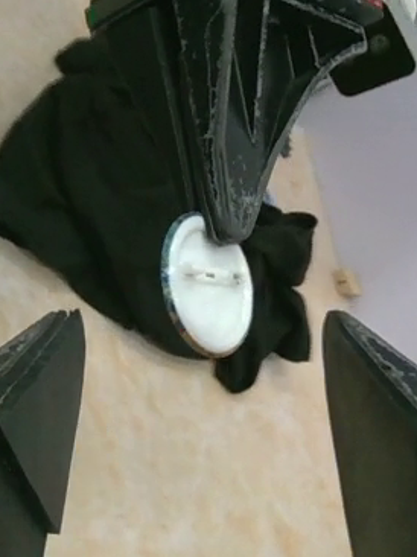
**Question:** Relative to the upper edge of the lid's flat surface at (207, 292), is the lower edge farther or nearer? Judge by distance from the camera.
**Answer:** Nearer

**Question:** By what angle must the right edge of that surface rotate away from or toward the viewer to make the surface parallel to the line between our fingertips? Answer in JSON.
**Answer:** {"turn": "toward", "degrees": 47}

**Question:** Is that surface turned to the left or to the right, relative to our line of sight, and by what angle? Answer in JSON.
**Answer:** {"direction": "right", "degrees": 48}

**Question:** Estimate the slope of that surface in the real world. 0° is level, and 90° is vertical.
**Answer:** 13 degrees

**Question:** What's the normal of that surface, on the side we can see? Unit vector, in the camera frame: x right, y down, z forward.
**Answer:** [0.73, -0.19, -0.66]

